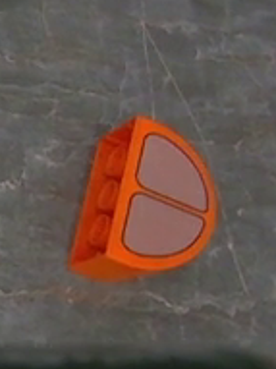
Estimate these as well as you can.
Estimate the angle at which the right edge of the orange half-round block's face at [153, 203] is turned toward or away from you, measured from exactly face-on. Away by 32°.
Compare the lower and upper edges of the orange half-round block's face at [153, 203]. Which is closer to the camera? Lower.
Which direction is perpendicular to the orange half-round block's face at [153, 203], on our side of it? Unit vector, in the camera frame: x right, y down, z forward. [0.50, -0.28, -0.82]
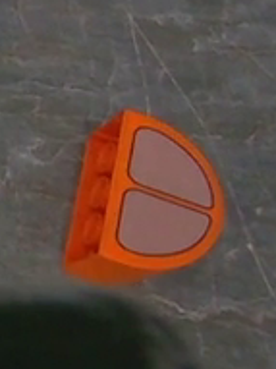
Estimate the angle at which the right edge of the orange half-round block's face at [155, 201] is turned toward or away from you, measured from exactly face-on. Away by 28°.
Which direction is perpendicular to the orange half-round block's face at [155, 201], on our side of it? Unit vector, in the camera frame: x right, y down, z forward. [0.44, -0.32, -0.84]
